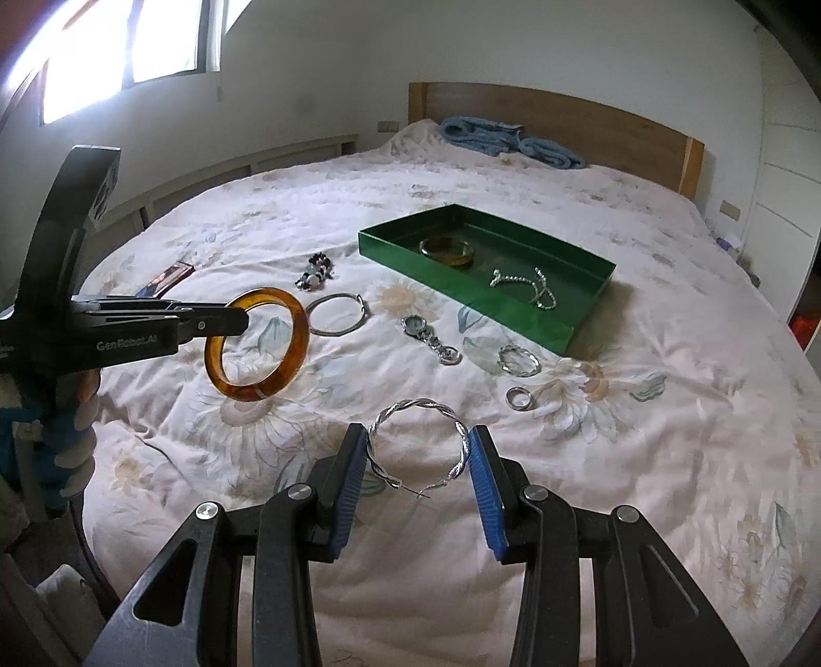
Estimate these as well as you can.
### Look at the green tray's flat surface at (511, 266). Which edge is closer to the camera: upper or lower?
Lower

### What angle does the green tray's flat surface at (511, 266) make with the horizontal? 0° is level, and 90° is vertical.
1°

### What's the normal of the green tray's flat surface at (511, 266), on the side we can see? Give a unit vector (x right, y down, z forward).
x=0.02, y=-0.78, z=-0.63

